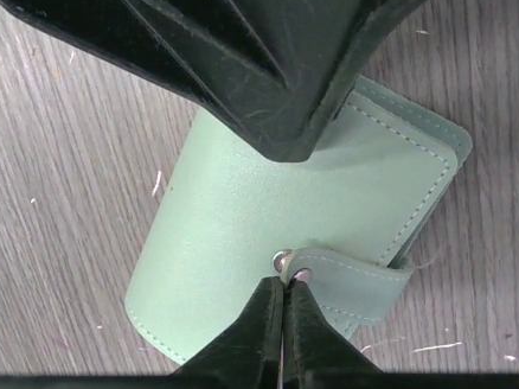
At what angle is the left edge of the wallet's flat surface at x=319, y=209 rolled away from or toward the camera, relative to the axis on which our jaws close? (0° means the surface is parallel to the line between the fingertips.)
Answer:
Away by 7°
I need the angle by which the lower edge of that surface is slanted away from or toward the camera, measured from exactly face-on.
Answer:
Away by 16°
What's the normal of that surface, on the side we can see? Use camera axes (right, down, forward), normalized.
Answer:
(-0.17, 0.25, -0.95)
